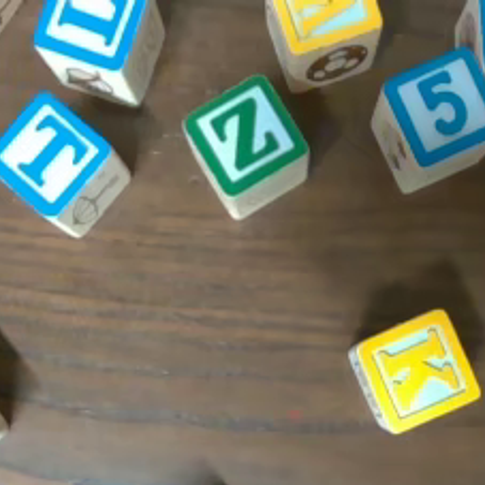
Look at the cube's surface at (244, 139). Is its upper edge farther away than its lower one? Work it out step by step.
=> Normal (right, down, forward): x=-0.06, y=-0.18, z=-0.98
Result: yes
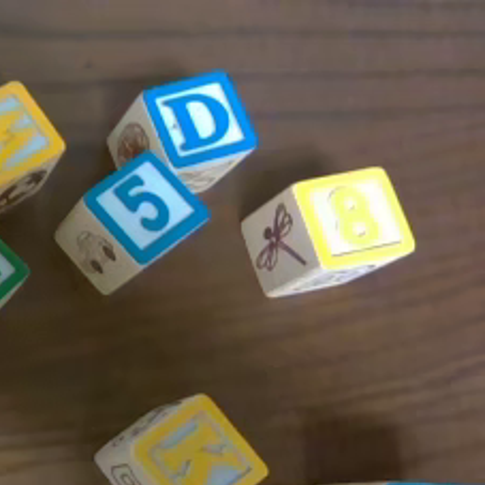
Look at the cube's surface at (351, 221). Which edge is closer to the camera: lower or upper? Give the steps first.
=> Normal (right, down, forward): x=0.47, y=-0.35, z=-0.81
Result: lower
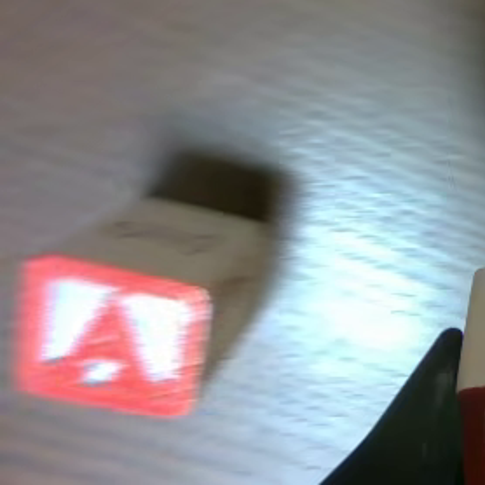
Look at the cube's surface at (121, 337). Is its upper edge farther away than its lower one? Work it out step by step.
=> Normal (right, down, forward): x=-0.40, y=0.39, z=-0.83
Result: no
